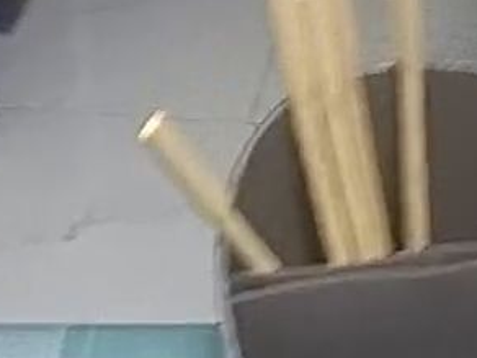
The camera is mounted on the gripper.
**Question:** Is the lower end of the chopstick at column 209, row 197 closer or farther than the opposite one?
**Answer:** farther

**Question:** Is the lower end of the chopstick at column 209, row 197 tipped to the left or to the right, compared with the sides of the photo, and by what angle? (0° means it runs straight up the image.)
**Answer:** to the right by 38 deg

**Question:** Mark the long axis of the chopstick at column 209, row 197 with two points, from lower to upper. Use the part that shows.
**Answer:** column 272, row 275 and column 147, row 118

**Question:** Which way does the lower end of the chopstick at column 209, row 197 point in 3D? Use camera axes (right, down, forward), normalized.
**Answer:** x=0.48, y=0.63, z=0.61

